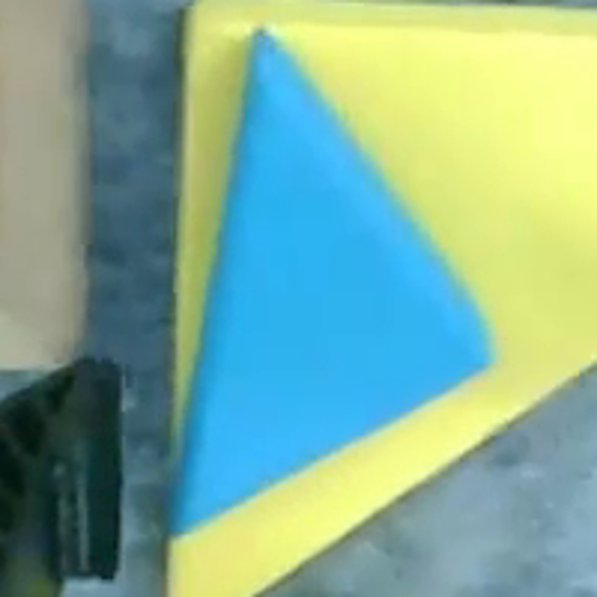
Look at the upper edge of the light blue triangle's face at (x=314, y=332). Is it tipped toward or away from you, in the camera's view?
Toward
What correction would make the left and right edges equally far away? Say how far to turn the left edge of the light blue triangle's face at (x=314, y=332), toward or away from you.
Turn it 2° away from me
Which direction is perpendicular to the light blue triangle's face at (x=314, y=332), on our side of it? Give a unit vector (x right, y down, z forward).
x=0.02, y=0.51, z=-0.86
